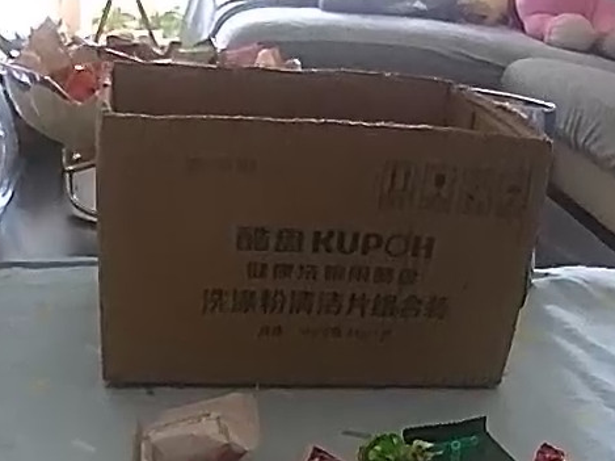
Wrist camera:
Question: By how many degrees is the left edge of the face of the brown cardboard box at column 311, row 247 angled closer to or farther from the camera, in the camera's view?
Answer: Closer by 11°.

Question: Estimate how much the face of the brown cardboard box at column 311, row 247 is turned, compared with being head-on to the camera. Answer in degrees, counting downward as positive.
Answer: 24

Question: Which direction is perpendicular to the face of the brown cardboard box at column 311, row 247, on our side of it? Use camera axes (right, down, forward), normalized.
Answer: (0.17, 0.38, -0.91)

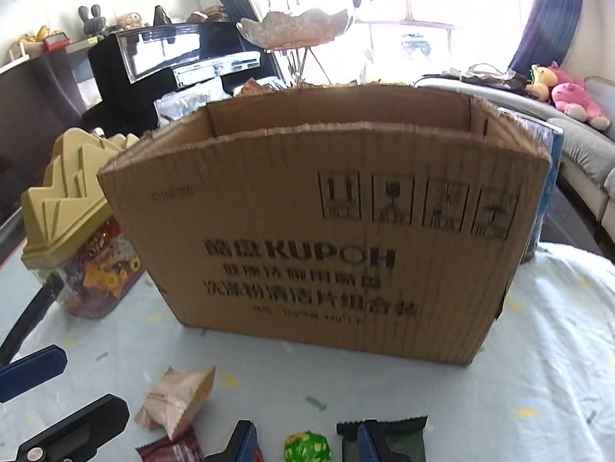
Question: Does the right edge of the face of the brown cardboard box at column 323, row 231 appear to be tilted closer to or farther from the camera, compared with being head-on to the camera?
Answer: Closer.

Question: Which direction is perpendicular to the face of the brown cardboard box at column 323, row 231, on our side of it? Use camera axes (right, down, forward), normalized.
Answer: (-0.26, 0.58, -0.77)

